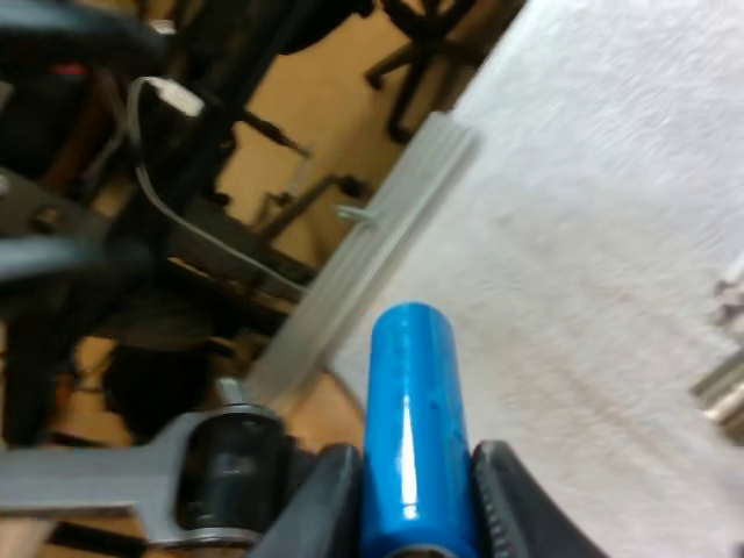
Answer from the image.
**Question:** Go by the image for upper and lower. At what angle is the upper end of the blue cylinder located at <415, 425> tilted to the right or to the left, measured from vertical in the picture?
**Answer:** 0 degrees

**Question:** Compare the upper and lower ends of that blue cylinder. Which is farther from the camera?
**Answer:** upper

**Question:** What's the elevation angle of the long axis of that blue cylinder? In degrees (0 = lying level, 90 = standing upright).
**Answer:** 20 degrees

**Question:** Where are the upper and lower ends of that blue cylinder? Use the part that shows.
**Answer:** <414, 303> and <416, 557>

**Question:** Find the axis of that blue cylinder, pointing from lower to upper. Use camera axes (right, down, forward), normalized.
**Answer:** (0.05, -0.46, 0.89)

